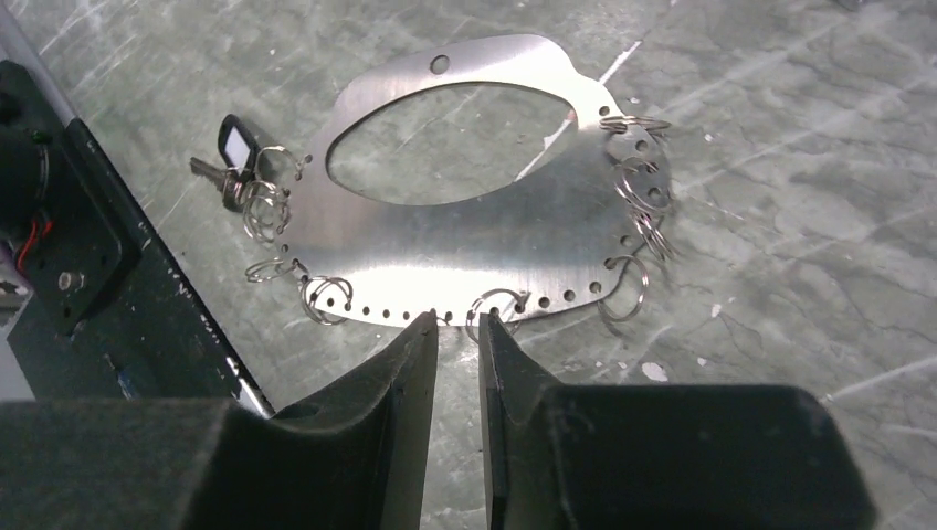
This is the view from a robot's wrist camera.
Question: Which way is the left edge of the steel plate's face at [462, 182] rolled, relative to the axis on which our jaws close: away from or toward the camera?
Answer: Away.

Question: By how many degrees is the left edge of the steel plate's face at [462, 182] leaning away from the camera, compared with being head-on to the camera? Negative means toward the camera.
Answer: 25

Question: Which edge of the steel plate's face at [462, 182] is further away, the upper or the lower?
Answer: Upper.

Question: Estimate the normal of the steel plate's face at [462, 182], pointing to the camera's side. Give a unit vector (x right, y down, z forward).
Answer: (-0.39, -0.10, -0.91)

